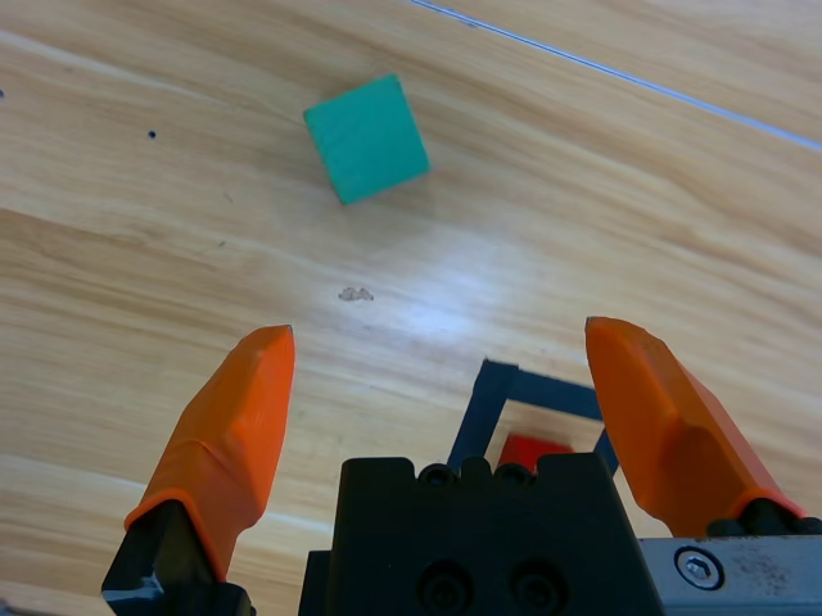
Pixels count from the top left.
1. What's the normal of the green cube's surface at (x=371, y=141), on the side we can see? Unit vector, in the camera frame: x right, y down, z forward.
(0.03, 0.30, -0.95)
